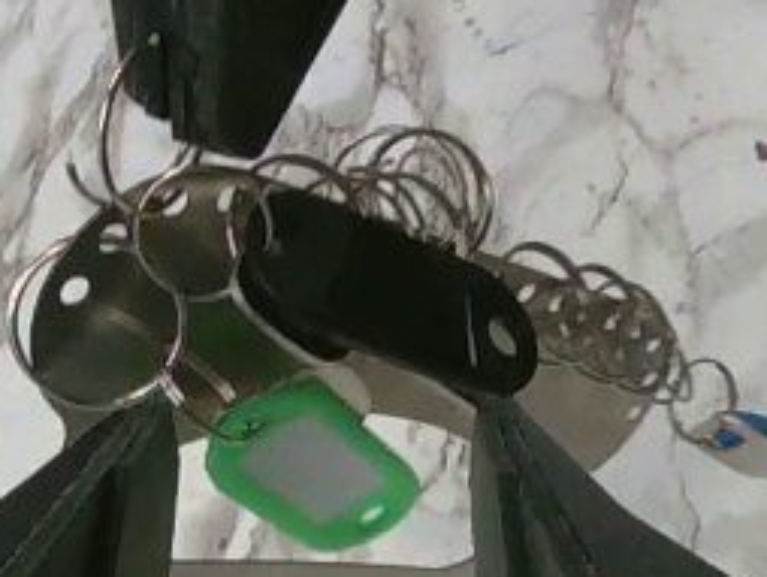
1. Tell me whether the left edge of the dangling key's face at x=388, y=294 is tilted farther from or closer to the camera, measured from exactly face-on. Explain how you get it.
Normal (right, down, forward): [0.57, -0.44, -0.69]
Result: Closer to the camera
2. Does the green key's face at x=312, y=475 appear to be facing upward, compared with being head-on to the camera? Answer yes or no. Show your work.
Normal (right, down, forward): [0.20, 0.69, -0.70]
Result: No
